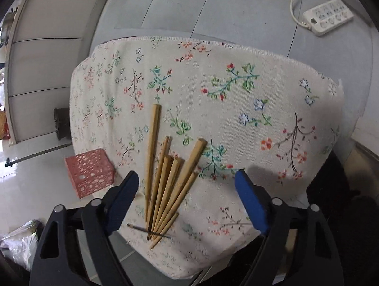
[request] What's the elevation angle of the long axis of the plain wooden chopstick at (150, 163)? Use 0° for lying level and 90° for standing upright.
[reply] 0 degrees
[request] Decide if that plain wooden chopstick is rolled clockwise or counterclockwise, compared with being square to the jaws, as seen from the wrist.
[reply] CW
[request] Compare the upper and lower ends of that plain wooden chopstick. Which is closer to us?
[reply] upper
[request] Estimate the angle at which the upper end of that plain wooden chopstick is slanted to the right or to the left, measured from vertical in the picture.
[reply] right by 5 degrees
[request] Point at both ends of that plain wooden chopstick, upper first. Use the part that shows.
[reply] (157, 104) and (146, 221)
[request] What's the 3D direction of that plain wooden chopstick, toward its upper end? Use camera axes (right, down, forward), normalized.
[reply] [0.21, -0.88, -0.42]
